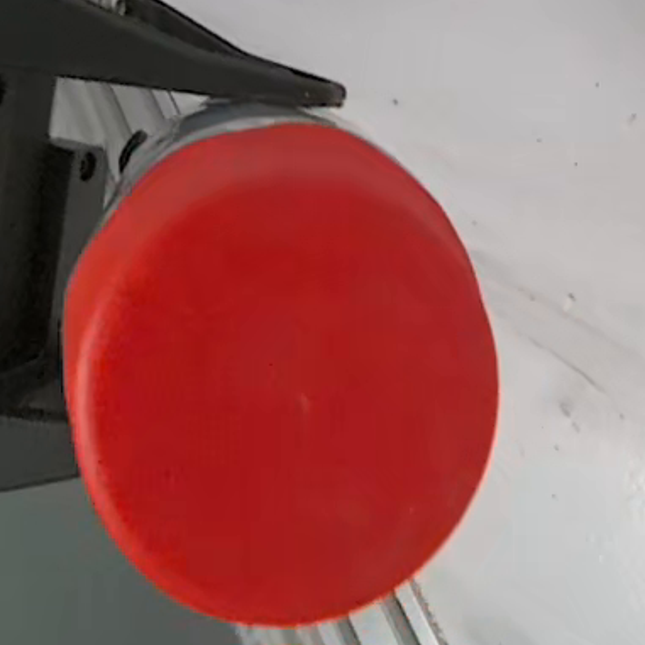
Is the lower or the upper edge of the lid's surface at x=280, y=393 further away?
Lower
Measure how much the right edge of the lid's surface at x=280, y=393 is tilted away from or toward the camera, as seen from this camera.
Away by 5 deg
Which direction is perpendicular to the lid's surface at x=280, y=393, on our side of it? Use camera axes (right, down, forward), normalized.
[0.12, 0.22, -0.97]
